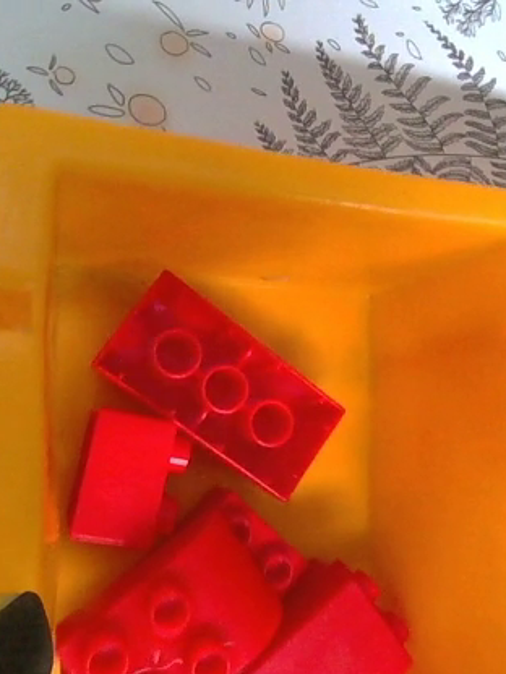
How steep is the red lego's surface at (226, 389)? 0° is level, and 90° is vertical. 6 degrees
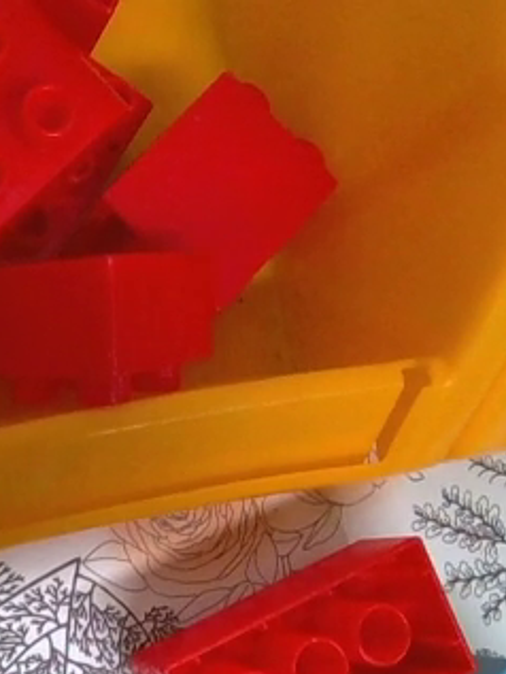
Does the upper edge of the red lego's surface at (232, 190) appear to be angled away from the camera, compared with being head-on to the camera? yes
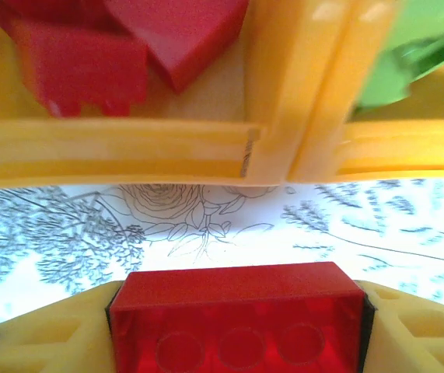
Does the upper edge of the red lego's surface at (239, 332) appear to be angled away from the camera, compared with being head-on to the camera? no
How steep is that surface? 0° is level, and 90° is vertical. 2 degrees
